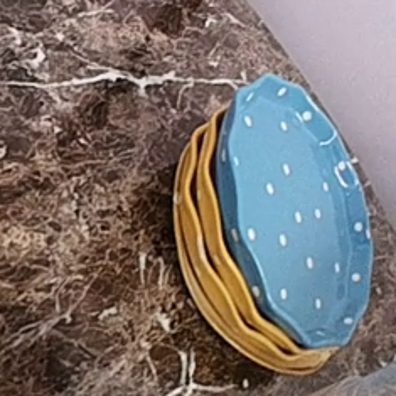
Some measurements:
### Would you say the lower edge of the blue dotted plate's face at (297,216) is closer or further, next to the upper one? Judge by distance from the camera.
closer

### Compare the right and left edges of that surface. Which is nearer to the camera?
left

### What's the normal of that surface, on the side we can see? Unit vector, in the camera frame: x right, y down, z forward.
[0.73, -0.28, -0.62]

